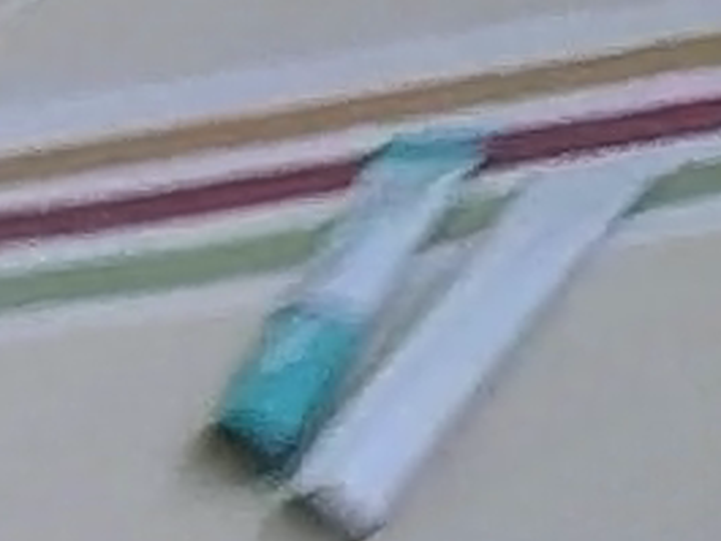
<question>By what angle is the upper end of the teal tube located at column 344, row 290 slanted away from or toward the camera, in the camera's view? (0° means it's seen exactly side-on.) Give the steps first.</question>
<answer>Ends: upper column 455, row 120; lower column 239, row 463
Axis, lower to upper (right, down, forward): (0.39, -0.59, 0.71)
Result: Away by 45°.</answer>
